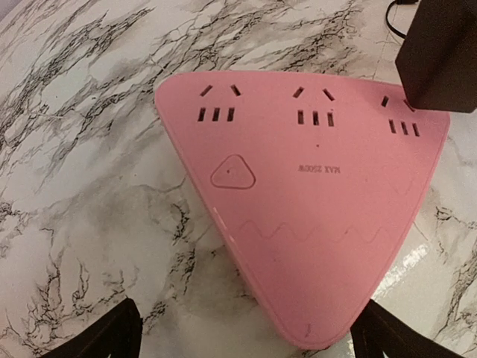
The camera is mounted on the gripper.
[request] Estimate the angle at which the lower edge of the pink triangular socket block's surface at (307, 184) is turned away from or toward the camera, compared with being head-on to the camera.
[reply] Toward the camera by 22°.
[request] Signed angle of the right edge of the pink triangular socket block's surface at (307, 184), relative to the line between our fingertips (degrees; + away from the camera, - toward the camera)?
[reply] -4
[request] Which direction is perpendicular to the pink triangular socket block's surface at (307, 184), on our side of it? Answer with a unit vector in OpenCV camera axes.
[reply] x=-0.11, y=-0.40, z=-0.91
